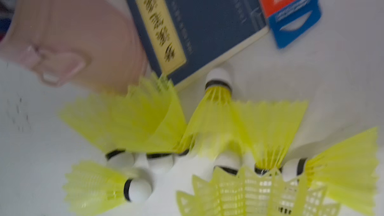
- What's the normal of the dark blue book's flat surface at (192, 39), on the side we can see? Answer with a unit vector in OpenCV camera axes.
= [-0.48, -0.22, -0.85]
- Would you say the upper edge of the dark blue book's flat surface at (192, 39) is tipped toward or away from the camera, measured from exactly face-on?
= away from the camera
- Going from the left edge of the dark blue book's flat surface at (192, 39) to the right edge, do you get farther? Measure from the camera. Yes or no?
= no
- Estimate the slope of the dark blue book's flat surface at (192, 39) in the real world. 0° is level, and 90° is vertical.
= 1°
